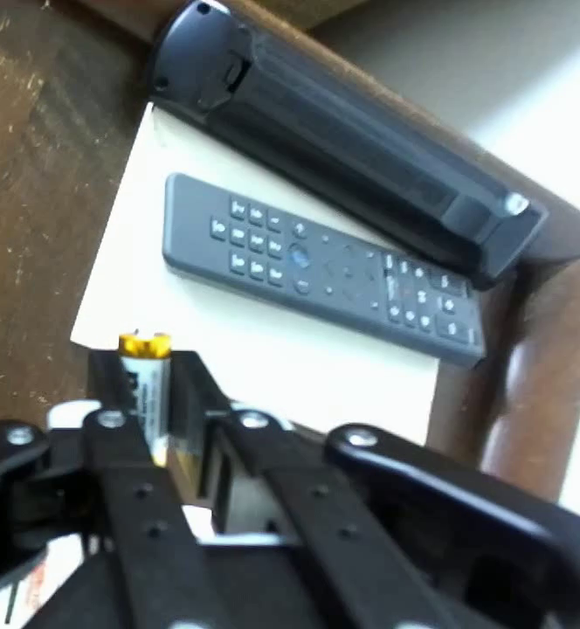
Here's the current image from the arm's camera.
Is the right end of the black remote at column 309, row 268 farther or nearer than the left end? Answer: Farther
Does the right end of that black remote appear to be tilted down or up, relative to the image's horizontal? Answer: Down
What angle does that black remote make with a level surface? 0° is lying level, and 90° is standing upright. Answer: 3 degrees
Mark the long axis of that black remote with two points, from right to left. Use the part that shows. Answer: column 495, row 335 and column 154, row 212
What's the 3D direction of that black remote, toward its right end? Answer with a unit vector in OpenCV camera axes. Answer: [0.75, 0.27, 0.60]
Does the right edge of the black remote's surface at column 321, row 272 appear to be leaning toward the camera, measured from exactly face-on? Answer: Nope
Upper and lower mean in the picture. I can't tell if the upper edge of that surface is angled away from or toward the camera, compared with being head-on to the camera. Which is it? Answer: Away from the camera
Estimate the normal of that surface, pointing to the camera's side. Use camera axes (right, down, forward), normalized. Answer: [0.65, -0.31, -0.69]
